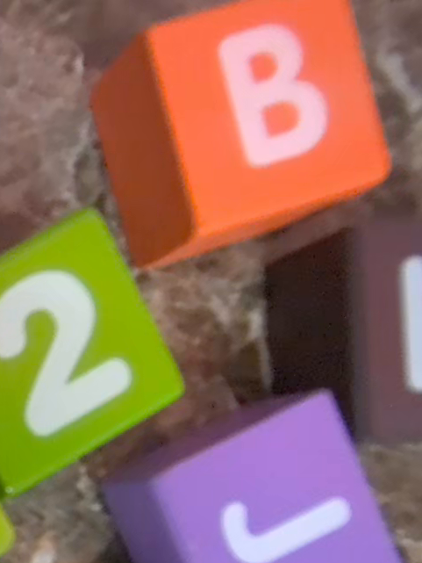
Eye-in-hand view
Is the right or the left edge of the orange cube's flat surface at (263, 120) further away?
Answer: right
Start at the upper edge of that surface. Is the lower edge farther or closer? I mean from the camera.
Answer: closer
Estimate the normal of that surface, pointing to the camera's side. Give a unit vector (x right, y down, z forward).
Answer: x=0.58, y=-0.26, z=-0.77
